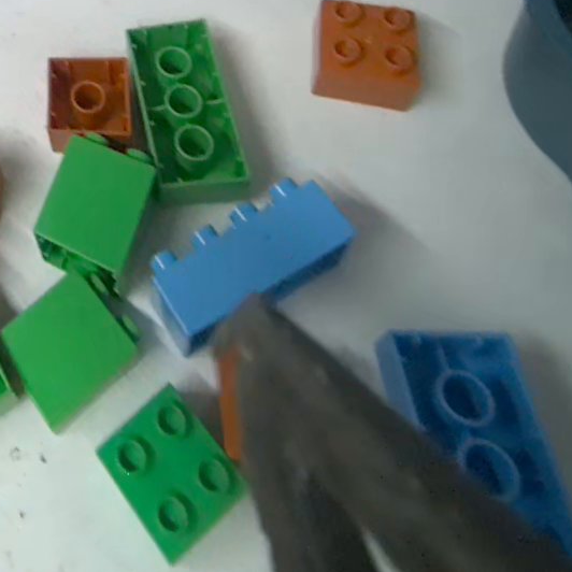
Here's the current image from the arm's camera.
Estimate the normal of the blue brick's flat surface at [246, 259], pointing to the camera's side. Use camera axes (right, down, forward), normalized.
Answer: [0.14, -0.29, -0.95]
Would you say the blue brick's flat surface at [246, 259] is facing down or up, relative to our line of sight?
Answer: up
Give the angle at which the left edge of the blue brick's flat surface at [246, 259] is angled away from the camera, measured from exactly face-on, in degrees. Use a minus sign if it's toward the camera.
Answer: -6
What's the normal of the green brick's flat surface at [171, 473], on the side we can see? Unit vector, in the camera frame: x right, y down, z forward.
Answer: [0.15, -0.23, -0.96]
